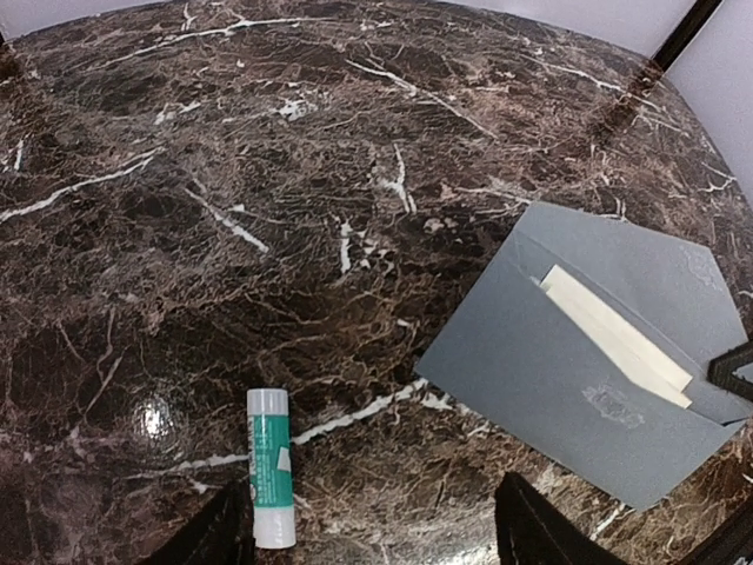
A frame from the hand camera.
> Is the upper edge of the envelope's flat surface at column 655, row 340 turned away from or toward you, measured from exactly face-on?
Toward me.
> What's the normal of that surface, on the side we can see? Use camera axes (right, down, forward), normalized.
x=-0.35, y=0.21, z=-0.91
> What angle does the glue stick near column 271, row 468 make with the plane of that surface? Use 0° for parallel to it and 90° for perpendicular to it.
31°.
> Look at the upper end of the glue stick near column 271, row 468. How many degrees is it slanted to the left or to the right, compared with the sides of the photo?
To the left by 5°.
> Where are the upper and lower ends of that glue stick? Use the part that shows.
column 266, row 388 and column 279, row 548
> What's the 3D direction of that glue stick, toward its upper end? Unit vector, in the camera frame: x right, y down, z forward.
x=-0.12, y=-0.91, z=0.40
